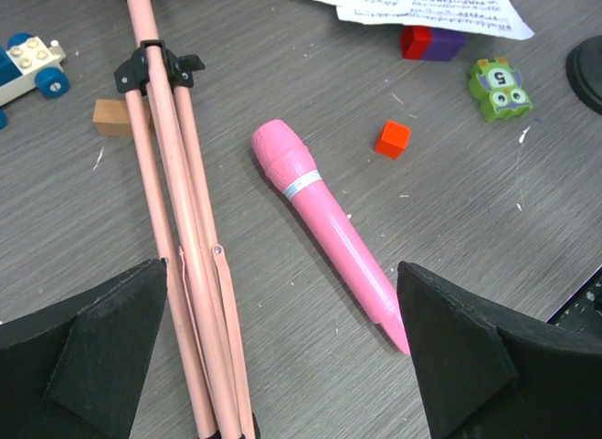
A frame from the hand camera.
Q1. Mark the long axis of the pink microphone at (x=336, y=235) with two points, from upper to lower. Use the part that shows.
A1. (x=263, y=124) and (x=412, y=351)

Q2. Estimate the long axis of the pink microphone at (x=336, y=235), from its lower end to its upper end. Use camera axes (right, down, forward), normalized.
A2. (-0.54, -0.83, 0.11)

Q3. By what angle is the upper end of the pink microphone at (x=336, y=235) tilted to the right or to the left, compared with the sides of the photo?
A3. left by 33 deg

